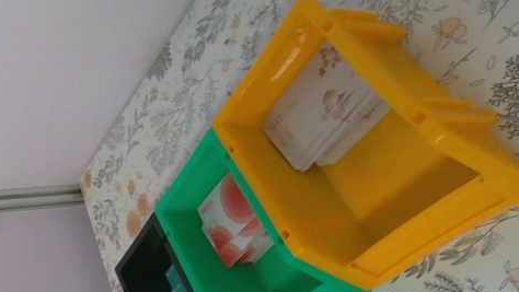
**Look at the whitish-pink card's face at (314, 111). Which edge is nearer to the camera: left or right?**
right

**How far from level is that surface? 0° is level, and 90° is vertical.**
3 degrees

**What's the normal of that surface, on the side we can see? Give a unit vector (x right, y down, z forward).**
x=-0.67, y=0.02, z=-0.75

